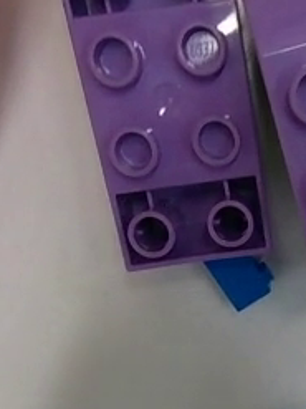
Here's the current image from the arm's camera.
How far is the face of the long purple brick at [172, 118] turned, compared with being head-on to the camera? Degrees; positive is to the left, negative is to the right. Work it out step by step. Normal (right, down, forward): (-0.16, 0.16, -0.97)
Result: 8
